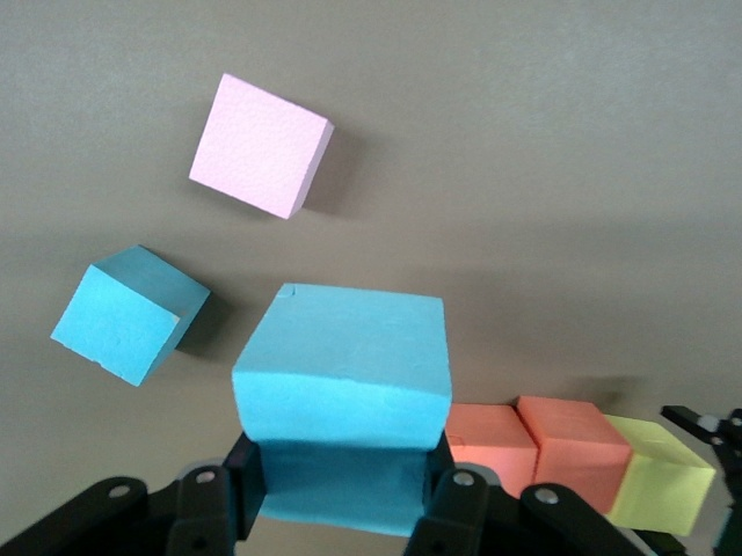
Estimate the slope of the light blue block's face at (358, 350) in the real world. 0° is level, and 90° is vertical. 81°
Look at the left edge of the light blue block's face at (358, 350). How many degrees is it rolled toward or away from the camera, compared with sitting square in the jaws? 5° toward the camera
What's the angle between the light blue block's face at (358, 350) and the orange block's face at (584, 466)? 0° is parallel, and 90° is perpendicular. 80°
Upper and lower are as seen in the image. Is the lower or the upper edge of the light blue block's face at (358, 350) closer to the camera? The lower edge
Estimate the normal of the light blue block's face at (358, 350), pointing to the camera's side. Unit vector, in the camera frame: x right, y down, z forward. x=0.07, y=-0.91, z=-0.42
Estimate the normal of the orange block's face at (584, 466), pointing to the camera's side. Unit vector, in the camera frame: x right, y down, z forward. x=0.02, y=0.25, z=-0.97
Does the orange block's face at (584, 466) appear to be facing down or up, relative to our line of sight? Down
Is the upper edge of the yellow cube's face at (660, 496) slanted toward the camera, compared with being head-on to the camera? Yes
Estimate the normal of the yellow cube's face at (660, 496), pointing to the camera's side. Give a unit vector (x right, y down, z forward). x=0.01, y=0.25, z=-0.97
